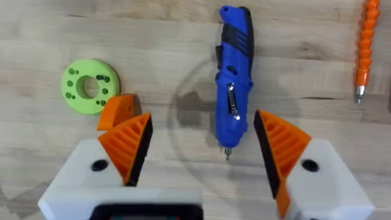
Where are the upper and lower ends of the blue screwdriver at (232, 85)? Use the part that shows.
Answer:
(238, 5) and (227, 160)
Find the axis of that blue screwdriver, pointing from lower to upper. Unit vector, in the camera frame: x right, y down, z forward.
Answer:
(0.06, -0.99, -0.08)
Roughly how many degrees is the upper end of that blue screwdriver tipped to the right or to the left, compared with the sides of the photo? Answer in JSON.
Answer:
{"direction": "right", "degrees": 4}
